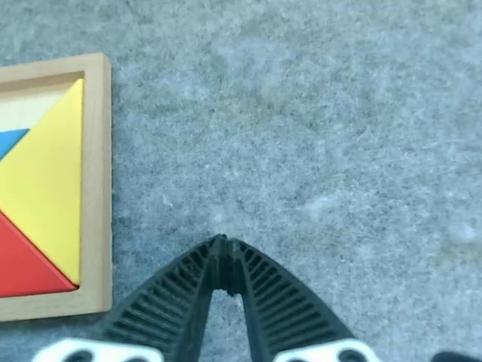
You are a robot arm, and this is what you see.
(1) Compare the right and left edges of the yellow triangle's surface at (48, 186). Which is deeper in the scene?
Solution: Left
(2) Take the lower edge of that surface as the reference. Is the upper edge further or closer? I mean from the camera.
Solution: Further
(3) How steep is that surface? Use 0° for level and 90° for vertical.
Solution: 2 degrees
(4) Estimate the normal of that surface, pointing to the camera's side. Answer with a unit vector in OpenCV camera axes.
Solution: (-0.09, -0.24, -0.97)
